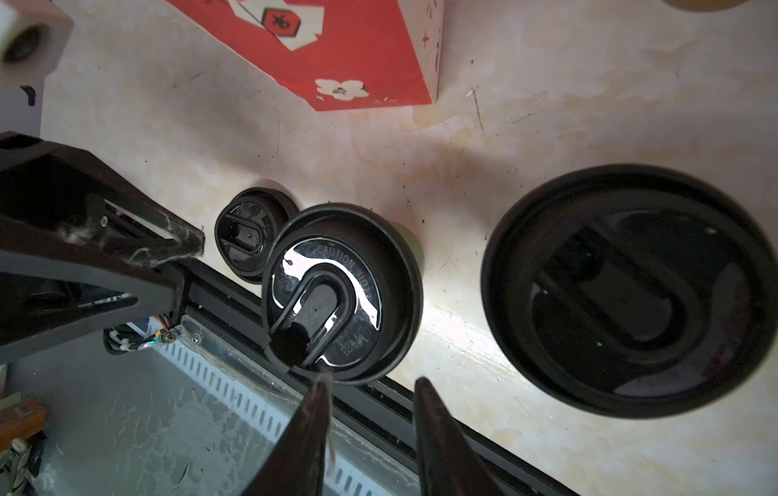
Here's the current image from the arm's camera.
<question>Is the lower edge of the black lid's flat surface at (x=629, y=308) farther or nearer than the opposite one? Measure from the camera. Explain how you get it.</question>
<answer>Normal (right, down, forward): [-0.27, 0.17, -0.95]
Result: Farther</answer>
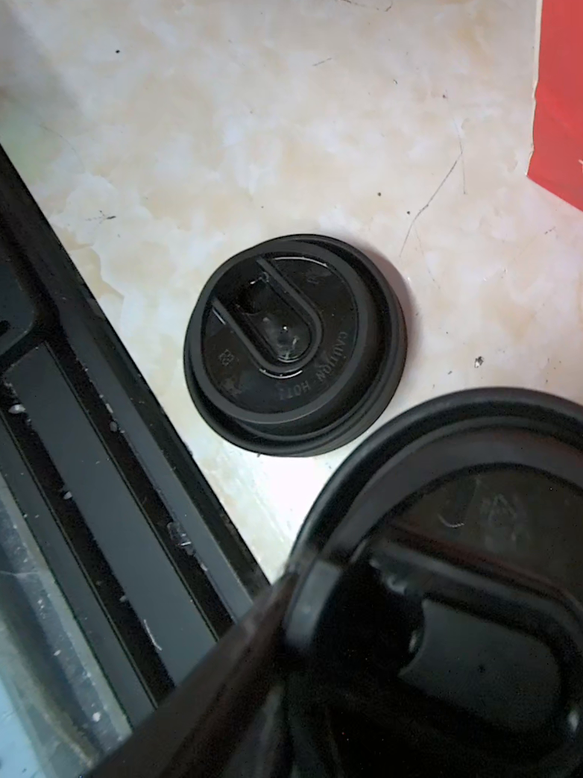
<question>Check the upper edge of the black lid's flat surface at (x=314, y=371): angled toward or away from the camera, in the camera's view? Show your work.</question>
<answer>Normal (right, down, forward): [-0.38, -0.17, -0.91]
Result: Away from the camera</answer>
